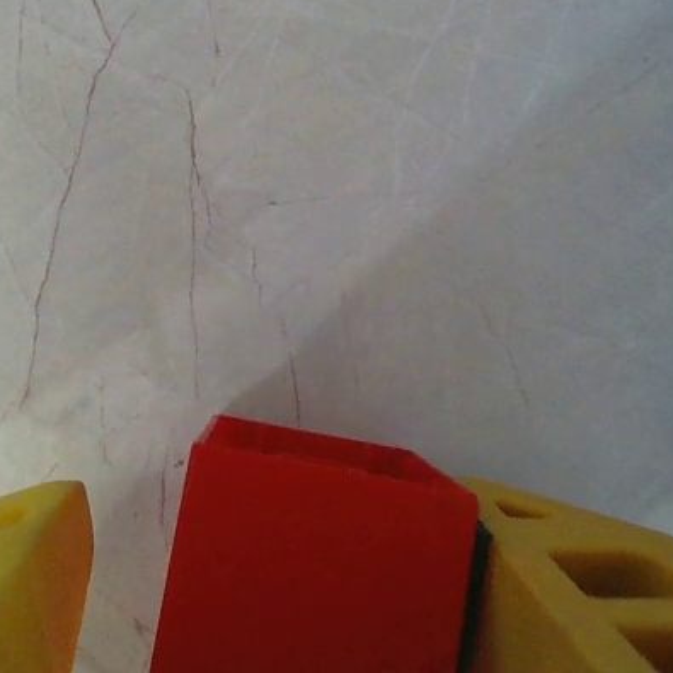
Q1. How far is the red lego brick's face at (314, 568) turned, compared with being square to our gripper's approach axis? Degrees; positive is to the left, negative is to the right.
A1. 1

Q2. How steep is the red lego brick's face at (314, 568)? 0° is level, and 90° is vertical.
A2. 1 degree

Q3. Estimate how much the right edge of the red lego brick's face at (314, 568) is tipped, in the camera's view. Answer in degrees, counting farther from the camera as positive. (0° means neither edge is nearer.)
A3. 3

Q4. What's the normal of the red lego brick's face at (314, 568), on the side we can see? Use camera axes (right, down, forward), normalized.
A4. x=0.10, y=-0.02, z=-1.00

